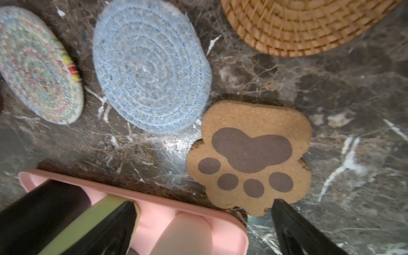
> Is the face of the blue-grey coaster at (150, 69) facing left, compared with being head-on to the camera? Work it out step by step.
Normal (right, down, forward): [-0.22, 0.44, -0.87]
Result: yes
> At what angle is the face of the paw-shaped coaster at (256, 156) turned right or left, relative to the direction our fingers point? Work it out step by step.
Normal (right, down, forward): [-0.22, 0.45, -0.86]
Fingers: [0.00, -0.45, 0.89]
Result: left by 13°
